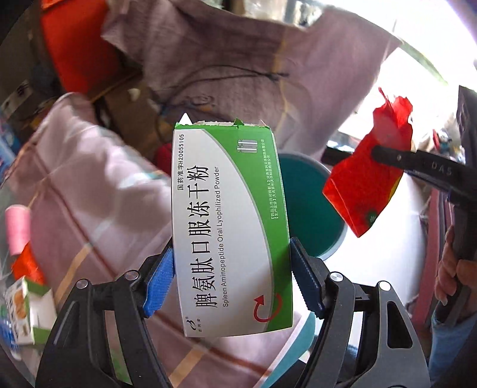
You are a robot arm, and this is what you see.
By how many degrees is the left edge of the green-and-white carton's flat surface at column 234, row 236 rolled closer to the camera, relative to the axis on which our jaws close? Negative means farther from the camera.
5
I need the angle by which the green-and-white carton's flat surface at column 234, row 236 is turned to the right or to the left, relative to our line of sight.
7 deg to the right
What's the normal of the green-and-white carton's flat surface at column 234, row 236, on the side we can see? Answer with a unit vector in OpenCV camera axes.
(0.14, -0.26, -0.96)
